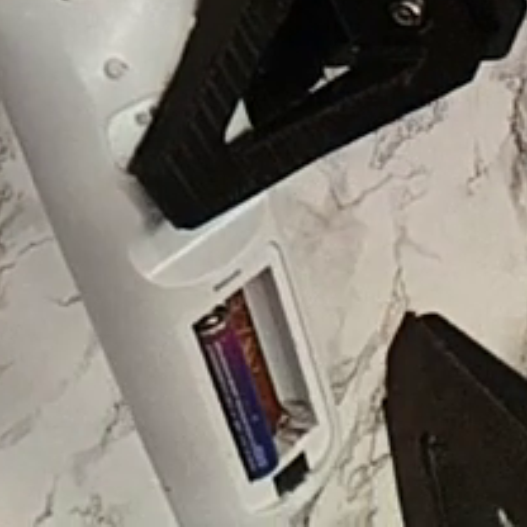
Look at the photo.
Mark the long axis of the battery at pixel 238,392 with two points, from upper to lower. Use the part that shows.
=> 208,309 and 268,476
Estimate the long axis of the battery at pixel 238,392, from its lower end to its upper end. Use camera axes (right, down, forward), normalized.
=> (-0.28, -0.83, -0.49)
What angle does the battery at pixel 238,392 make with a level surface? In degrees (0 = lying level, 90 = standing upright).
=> 34°
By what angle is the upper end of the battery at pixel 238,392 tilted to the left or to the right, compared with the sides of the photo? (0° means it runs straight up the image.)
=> to the left by 20°
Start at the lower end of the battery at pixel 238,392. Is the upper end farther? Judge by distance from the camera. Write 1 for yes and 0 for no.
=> 0
